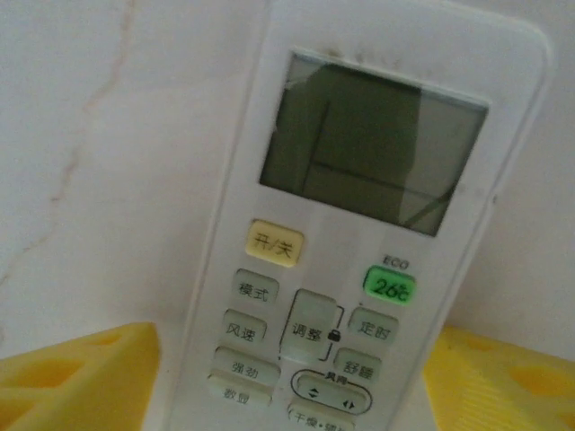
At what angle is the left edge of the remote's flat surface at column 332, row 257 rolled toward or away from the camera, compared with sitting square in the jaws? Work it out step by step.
Normal (right, down, forward): (-0.13, 0.20, -0.97)
Line between the fingertips: (1.00, 0.01, 0.00)
Result: 7 deg away
